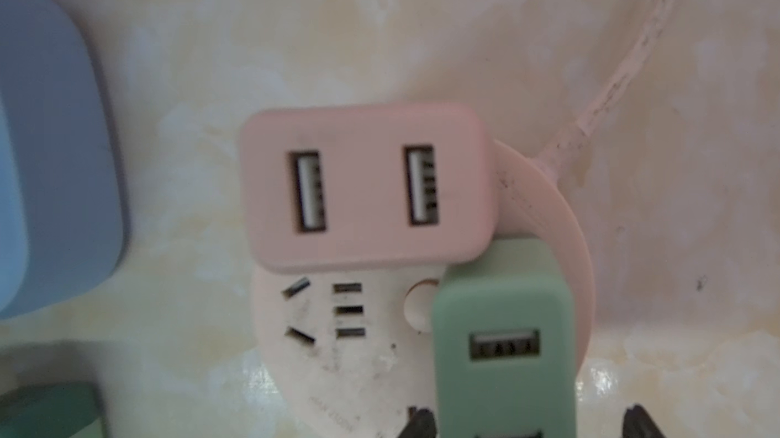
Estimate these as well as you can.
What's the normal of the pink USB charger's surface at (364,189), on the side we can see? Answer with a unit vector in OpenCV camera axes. [-0.27, 0.11, -0.96]
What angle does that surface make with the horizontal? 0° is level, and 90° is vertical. 1°.
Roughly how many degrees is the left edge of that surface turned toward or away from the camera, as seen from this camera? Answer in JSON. {"direction": "away", "degrees": 19}
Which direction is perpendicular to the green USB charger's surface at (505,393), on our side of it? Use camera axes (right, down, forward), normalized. [-0.28, 0.12, -0.95]
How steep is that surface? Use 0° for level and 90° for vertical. 0°.
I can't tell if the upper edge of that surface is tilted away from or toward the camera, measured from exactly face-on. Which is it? Toward.
